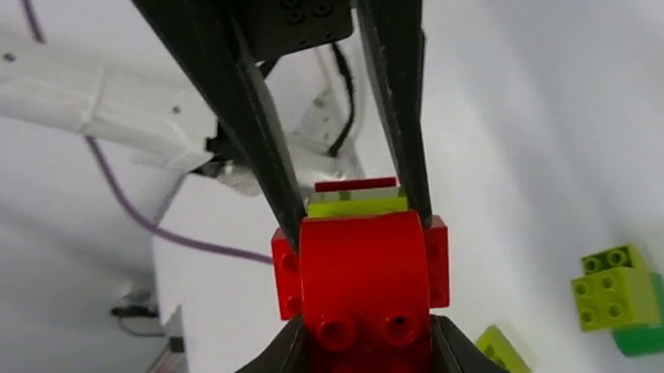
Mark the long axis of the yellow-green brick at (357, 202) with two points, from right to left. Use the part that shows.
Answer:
(407, 199) and (307, 206)
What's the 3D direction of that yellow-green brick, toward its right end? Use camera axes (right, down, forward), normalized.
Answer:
x=0.99, y=-0.08, z=-0.11
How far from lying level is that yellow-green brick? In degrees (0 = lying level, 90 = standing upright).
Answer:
47 degrees
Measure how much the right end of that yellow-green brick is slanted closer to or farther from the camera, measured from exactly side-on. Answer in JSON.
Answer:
{"direction": "closer", "degrees": 4}
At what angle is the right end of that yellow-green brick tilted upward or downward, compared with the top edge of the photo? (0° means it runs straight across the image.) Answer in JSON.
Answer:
{"direction": "up", "degrees": 4}
